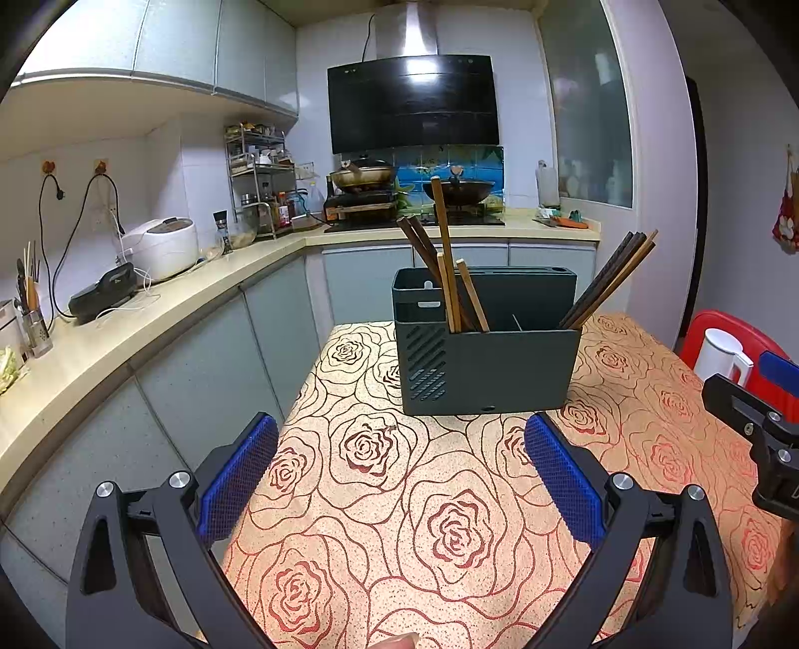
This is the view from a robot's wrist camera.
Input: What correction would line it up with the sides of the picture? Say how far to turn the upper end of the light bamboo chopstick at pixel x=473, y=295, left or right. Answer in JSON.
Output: {"turn": "right", "degrees": 21}
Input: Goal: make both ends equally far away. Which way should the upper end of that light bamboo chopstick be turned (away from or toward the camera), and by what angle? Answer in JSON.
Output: {"turn": "away", "degrees": 41}
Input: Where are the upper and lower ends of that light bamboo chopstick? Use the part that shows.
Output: x=459, y=259 and x=486, y=332
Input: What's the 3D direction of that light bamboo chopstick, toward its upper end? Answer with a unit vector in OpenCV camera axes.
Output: (-0.42, -0.66, -0.63)
